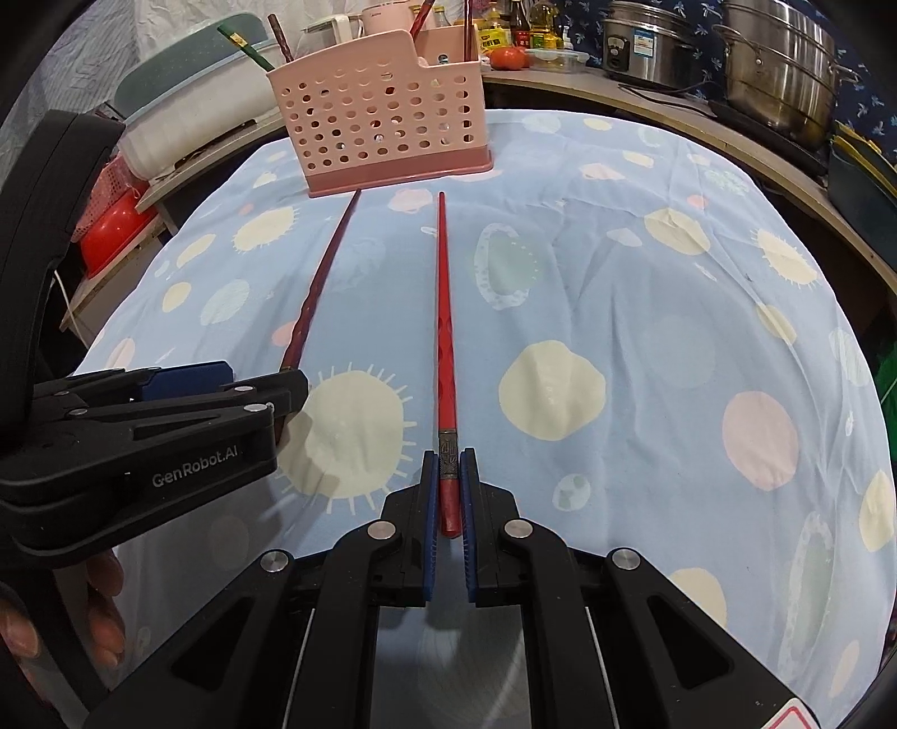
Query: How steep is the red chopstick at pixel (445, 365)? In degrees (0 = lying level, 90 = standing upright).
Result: 2 degrees
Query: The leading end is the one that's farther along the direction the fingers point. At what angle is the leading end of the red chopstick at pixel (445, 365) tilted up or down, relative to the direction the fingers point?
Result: 39 degrees up
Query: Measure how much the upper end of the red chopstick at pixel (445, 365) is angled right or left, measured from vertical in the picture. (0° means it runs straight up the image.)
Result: 2 degrees left
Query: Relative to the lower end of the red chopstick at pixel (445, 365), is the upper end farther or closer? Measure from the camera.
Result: farther
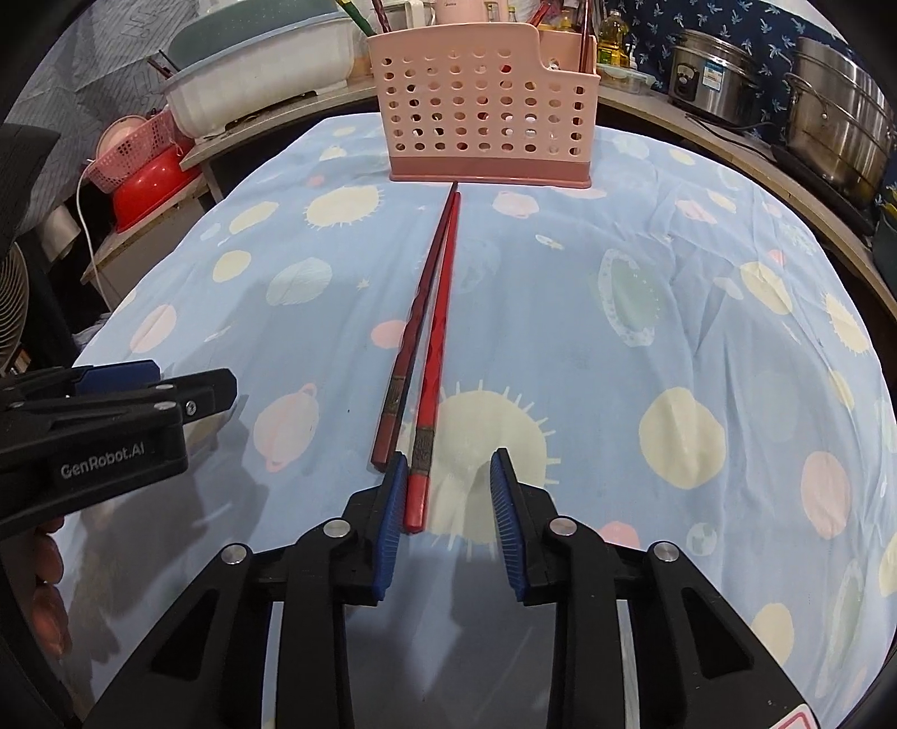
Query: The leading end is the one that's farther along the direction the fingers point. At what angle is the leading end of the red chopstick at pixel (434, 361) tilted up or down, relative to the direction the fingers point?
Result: 40 degrees up
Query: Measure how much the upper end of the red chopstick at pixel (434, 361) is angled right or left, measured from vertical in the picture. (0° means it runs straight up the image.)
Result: 7 degrees right
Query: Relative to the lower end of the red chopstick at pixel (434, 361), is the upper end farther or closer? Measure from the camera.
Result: farther
